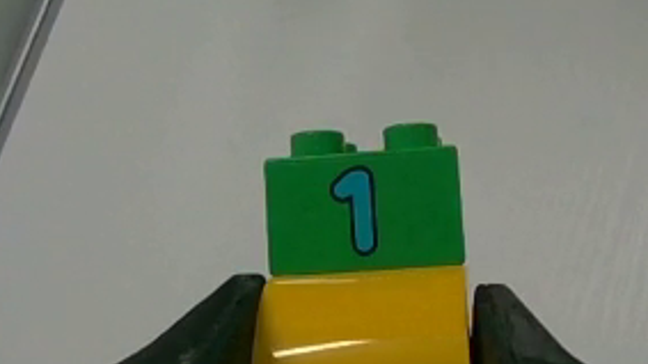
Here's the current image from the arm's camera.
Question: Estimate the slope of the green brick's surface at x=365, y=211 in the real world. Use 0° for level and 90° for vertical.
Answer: 25°

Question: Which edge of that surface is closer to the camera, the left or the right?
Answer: the right edge

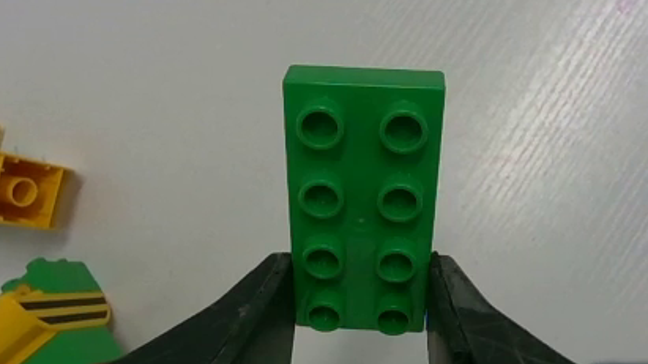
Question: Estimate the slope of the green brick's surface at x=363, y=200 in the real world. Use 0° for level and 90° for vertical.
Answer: 35°

